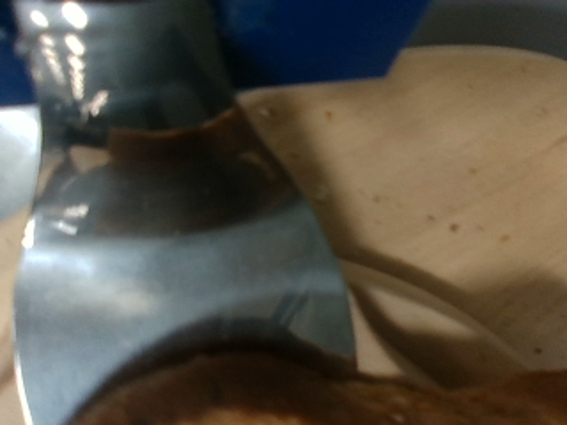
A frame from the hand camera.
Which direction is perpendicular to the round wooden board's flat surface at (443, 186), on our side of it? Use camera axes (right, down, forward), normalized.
(0.16, 0.23, -0.96)
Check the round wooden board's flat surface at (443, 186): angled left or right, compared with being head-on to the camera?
Right
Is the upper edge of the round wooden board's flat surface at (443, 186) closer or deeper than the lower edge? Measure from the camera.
Closer
